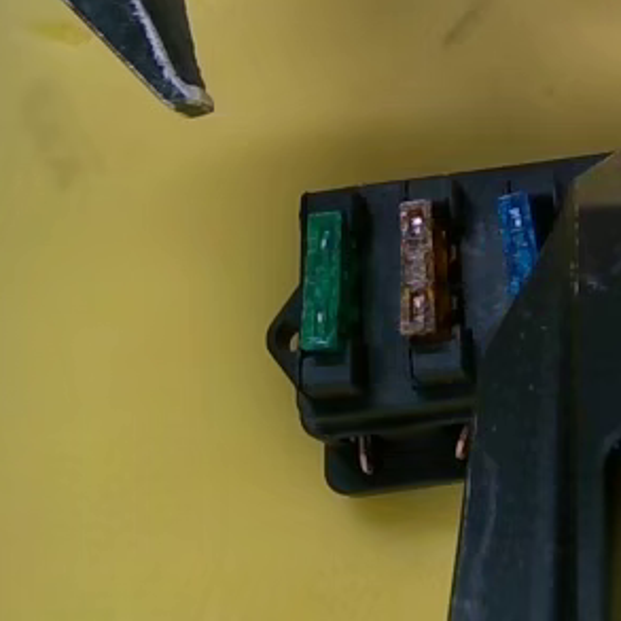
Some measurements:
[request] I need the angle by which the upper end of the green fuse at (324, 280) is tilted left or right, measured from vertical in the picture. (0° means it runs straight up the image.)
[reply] Right by 3 degrees
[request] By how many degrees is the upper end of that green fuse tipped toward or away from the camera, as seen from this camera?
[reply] Away by 26 degrees
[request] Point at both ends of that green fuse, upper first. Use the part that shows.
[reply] (328, 212) and (320, 351)
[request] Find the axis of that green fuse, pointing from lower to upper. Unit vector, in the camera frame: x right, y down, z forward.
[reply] [0.03, -0.91, 0.41]
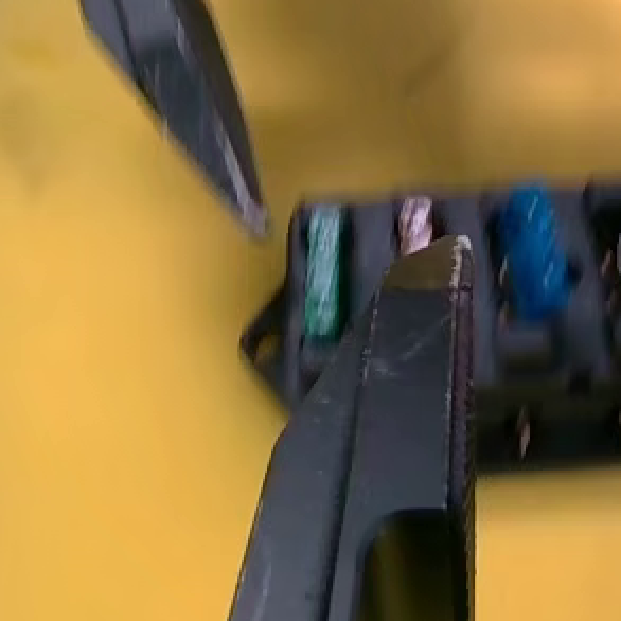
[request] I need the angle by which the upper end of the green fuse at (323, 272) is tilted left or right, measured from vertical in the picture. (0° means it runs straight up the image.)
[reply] Right by 1 degree
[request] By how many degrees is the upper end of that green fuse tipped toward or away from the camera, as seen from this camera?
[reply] Away by 24 degrees
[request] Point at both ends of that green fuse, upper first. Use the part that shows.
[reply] (325, 206) and (322, 340)
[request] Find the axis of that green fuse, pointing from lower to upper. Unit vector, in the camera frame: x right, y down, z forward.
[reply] [0.02, -0.93, 0.36]
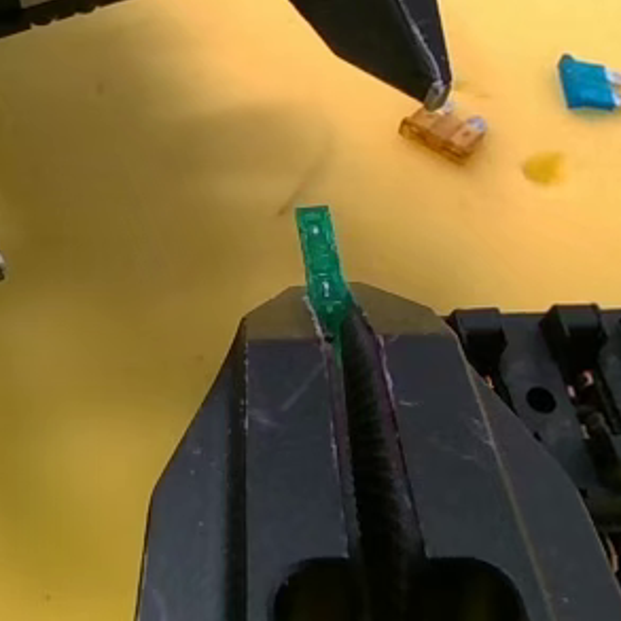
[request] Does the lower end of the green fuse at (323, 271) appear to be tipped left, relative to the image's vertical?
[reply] No
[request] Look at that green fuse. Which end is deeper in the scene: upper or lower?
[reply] Upper
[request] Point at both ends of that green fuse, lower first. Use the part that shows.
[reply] (336, 337) and (311, 206)
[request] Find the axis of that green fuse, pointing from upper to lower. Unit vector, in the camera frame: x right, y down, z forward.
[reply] [0.12, 0.73, -0.67]
